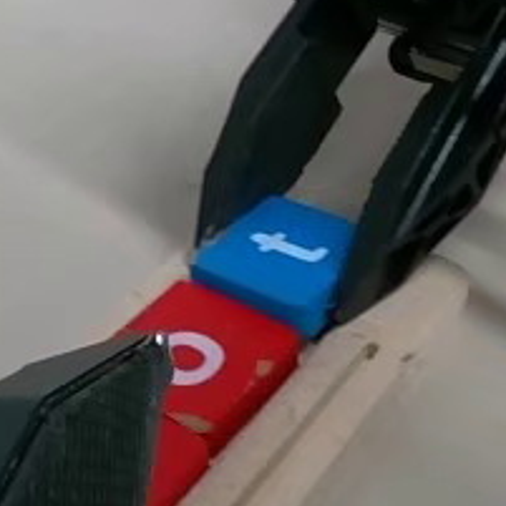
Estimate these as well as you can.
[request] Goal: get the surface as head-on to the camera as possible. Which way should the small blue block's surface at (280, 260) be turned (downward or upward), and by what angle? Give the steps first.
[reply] Normal (right, down, forward): [-0.08, -0.75, -0.65]
Result: turn it 49 degrees down
